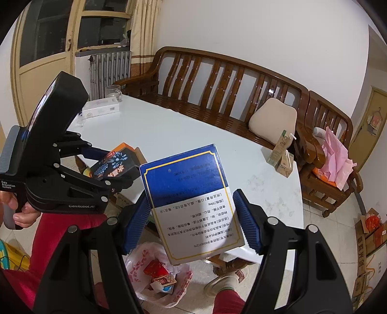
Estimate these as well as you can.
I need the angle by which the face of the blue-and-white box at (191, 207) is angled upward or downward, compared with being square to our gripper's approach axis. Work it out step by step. Normal (right, down, forward): (-0.04, -0.21, -0.98)
Fingers: (0.00, -0.27, 0.96)
Result: 28° upward.
